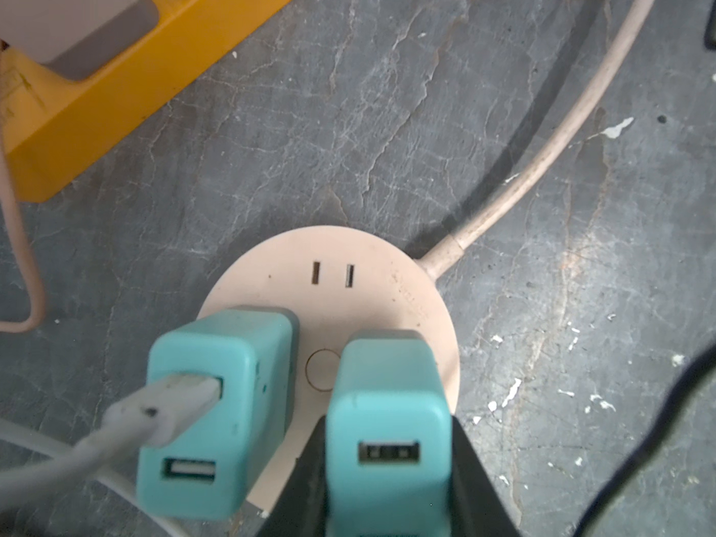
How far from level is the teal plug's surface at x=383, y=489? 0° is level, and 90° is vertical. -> 5°
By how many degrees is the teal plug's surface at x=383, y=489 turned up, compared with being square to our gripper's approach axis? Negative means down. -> 25
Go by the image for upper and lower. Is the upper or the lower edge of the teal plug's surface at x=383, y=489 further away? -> lower
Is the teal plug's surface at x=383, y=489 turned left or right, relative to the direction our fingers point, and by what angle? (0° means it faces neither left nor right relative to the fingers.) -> right by 1°
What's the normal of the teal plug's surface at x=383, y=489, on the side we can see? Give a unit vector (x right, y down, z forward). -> [-0.06, 0.12, -0.99]
